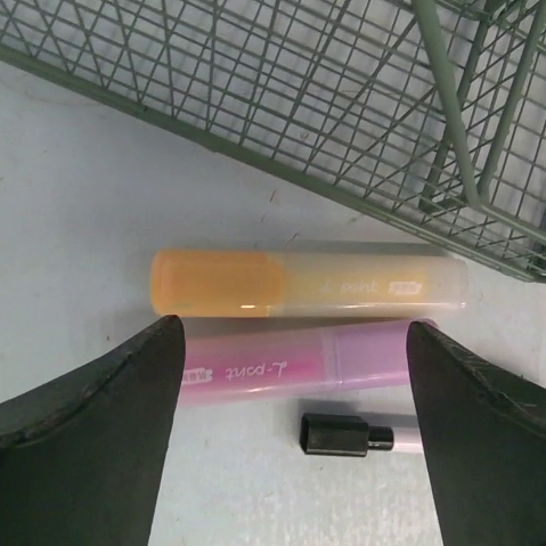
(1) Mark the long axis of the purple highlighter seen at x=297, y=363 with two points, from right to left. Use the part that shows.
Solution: x=416, y=349 and x=177, y=377
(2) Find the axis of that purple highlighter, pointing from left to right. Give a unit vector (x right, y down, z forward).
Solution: x=0.99, y=-0.08, z=0.12
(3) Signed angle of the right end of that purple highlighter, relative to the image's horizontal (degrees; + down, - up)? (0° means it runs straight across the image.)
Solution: -7
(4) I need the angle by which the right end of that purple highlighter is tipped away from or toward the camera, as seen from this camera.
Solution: 9° away from the camera
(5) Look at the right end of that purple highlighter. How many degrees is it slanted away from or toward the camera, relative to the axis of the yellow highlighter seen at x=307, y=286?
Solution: 5° toward the camera
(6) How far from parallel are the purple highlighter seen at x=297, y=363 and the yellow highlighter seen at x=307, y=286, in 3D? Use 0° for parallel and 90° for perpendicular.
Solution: 7°
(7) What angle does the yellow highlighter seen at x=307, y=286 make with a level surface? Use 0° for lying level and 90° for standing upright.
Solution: 3°
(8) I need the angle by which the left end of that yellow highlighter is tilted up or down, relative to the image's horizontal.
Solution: 0°
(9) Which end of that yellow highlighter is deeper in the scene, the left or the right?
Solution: The right end
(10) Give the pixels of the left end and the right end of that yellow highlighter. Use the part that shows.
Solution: x=150, y=285 and x=466, y=287
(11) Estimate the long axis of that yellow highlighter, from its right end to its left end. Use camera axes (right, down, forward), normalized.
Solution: x=-0.98, y=-0.01, z=-0.19
